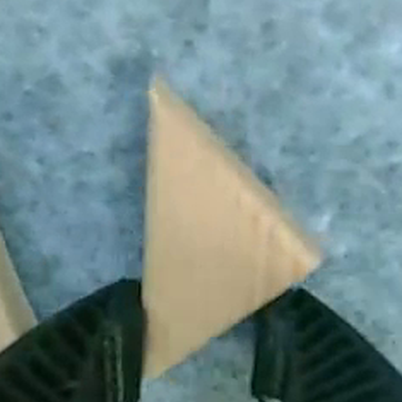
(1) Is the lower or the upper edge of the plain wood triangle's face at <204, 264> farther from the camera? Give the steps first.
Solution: Normal (right, down, forward): [-0.26, 0.43, -0.86]
Result: lower
